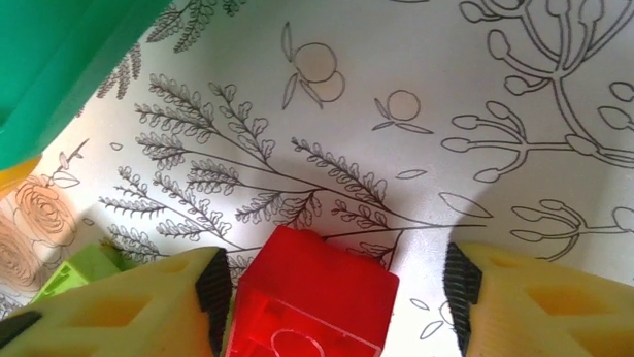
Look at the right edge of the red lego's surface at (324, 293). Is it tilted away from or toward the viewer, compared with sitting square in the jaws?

Away

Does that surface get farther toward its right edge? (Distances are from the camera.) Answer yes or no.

Yes

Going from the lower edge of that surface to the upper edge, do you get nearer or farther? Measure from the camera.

Farther

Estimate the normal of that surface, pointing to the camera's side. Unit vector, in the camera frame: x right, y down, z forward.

(0.15, -0.75, -0.64)

